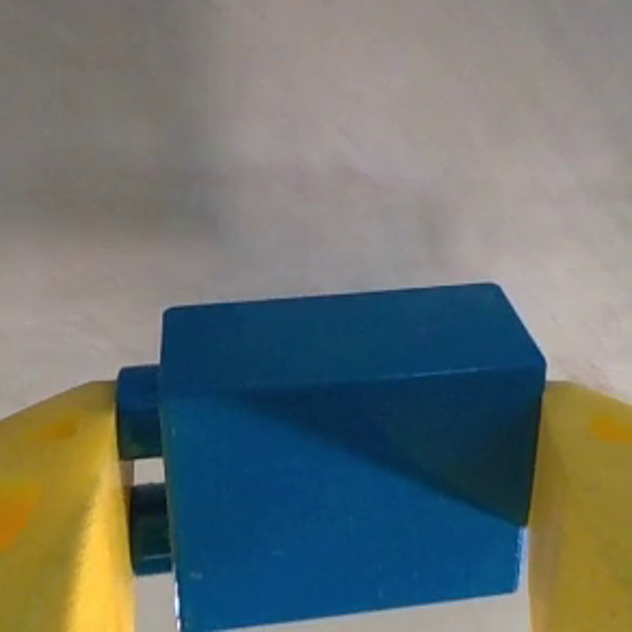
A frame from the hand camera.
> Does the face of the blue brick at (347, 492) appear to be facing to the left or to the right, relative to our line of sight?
right
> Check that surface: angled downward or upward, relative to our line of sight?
down
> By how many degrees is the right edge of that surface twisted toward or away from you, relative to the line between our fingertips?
away by 8°
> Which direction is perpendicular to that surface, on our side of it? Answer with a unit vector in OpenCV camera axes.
x=0.13, y=0.53, z=-0.84
